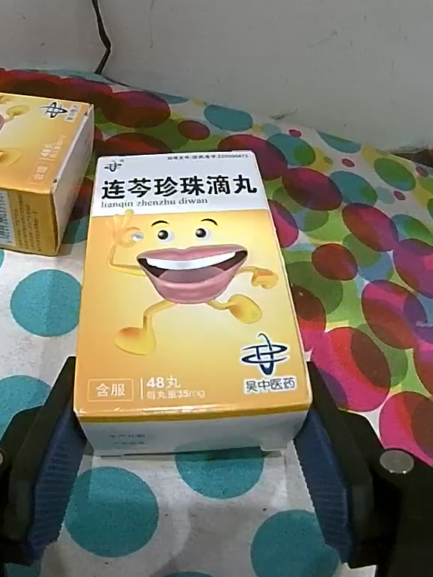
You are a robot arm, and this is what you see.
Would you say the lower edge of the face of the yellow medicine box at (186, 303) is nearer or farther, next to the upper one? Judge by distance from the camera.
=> Nearer.
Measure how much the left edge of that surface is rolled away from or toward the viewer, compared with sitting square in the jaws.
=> Toward the viewer by 1°.
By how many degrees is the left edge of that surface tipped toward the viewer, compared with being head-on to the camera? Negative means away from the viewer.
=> 1
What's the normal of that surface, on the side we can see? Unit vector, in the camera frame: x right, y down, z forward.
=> (0.07, -0.56, -0.83)
